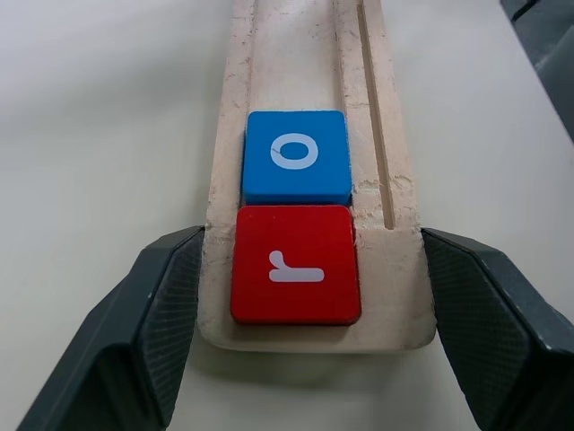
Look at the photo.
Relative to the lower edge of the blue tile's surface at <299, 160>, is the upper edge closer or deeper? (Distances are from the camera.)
deeper
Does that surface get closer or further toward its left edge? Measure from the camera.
closer
